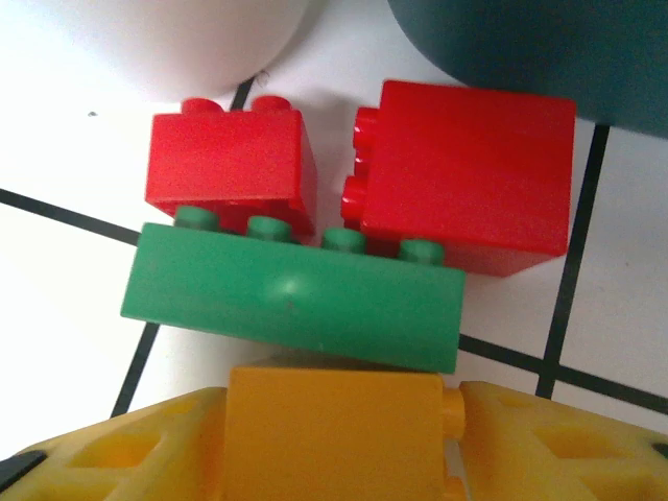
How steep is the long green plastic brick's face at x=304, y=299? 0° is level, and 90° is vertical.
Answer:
1 degree.
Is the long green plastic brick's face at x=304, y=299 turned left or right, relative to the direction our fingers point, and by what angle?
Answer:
4 degrees left.
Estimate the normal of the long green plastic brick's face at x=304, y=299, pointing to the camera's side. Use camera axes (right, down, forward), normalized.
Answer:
(-0.07, -0.20, -0.98)
